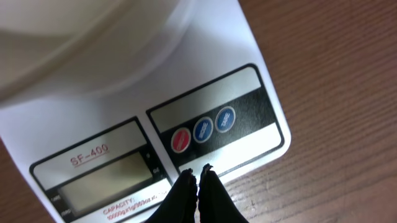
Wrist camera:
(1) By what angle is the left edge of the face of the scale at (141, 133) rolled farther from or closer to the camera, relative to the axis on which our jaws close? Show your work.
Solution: Normal (right, down, forward): x=0.07, y=0.14, z=-0.99
Line between the fingertips: x=1.00, y=0.01, z=-0.01
Result: closer to the camera by 5°
